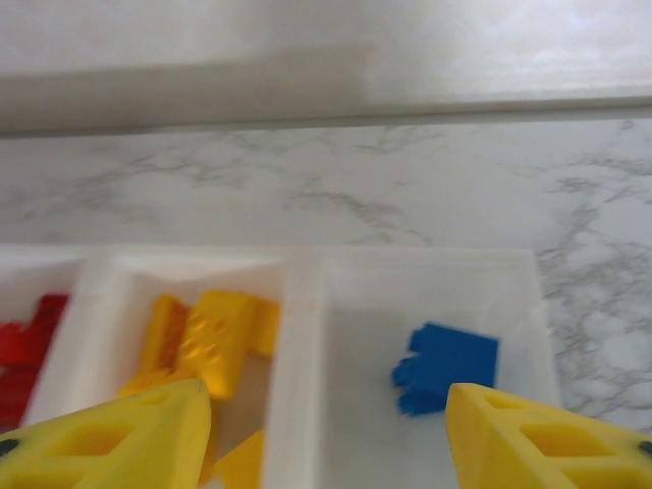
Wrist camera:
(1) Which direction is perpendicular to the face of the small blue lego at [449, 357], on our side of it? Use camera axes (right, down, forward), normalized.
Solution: [-0.12, -0.39, -0.91]
